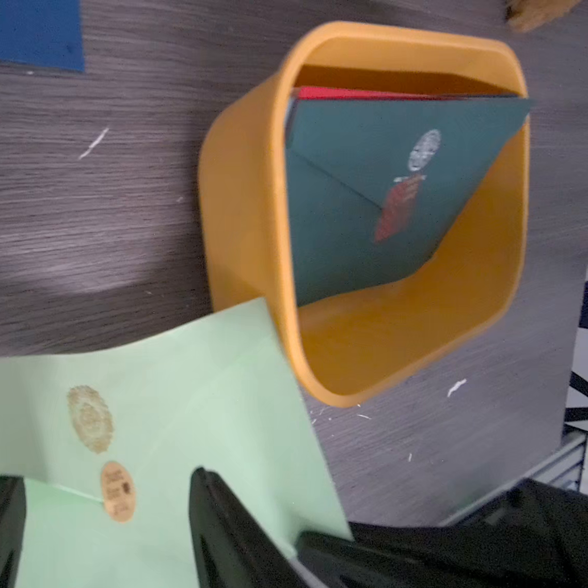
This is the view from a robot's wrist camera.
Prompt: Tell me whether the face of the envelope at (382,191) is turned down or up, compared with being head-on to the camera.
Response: down

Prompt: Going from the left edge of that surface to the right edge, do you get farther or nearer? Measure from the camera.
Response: farther

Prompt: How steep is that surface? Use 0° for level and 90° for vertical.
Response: 21 degrees

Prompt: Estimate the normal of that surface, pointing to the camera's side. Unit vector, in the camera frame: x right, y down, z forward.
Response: (0.71, 0.48, -0.51)

